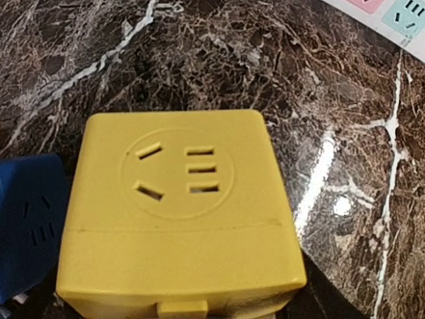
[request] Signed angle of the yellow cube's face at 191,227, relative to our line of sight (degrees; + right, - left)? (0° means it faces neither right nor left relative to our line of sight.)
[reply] 2
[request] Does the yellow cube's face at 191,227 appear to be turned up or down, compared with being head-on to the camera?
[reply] up
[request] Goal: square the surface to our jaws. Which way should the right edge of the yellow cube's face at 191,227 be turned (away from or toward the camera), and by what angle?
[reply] turn it 2 deg toward the camera
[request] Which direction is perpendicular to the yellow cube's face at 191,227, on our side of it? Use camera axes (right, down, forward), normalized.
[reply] x=0.07, y=-0.64, z=-0.77
